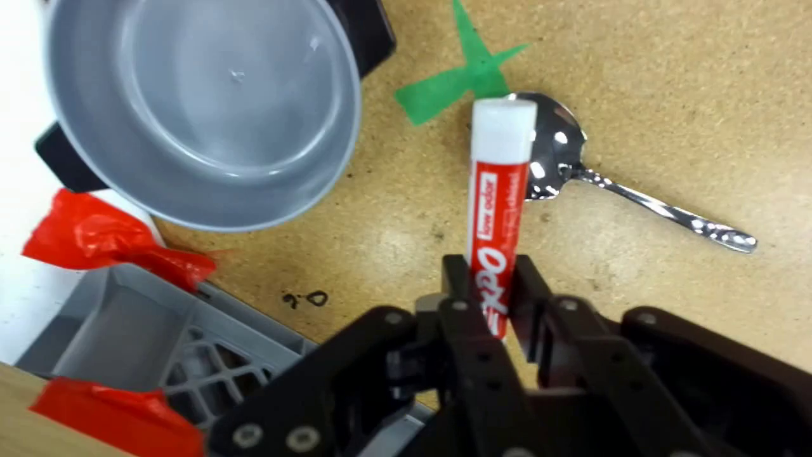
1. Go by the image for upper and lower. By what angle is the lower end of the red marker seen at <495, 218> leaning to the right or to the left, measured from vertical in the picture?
4° left.
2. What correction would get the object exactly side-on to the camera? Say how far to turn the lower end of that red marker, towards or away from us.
Turn it 27° towards us.
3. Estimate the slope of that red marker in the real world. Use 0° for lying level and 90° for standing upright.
2°.
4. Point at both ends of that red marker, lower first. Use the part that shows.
<487, 336> and <504, 99>
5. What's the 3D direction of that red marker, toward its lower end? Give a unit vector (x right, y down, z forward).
(0.02, 0.90, 0.44)
